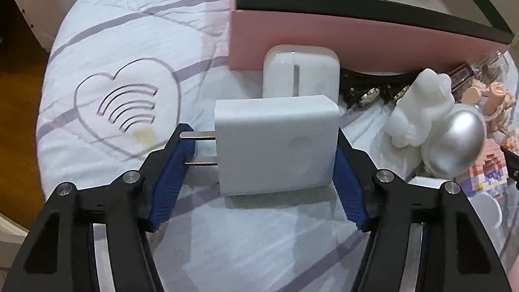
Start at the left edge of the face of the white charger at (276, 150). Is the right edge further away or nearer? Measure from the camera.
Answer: Further away
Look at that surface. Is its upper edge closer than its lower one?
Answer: Yes
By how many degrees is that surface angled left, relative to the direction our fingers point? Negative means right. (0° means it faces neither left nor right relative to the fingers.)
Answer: -5
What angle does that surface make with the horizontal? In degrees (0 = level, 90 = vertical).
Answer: 46 degrees
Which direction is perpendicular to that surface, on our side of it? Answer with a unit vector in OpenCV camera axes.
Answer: x=0.12, y=0.47, z=-0.87
